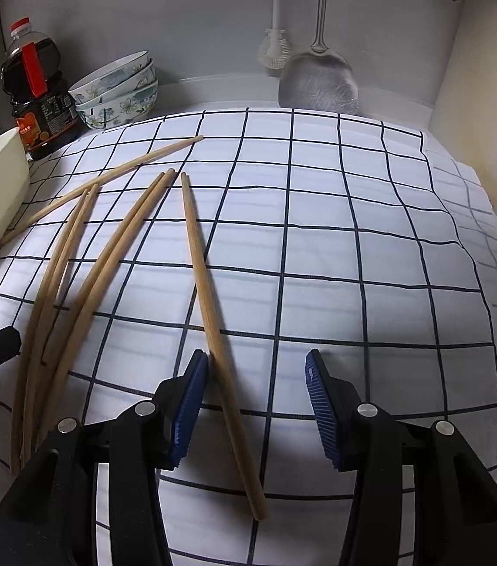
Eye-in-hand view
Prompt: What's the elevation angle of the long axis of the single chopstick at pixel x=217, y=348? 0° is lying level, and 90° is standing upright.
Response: 0 deg

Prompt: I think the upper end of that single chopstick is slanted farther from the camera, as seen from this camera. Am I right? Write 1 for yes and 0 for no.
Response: 1

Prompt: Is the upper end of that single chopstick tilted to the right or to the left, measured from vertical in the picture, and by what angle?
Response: 13 deg to the left

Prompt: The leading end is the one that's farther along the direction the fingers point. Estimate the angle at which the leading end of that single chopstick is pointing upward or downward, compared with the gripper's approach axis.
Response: 45 deg upward

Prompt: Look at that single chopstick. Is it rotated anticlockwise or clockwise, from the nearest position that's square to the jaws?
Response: anticlockwise

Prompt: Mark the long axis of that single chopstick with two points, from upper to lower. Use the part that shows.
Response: x=186, y=171 and x=263, y=519

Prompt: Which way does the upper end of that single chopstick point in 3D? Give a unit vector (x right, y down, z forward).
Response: x=-0.24, y=-0.81, z=0.54

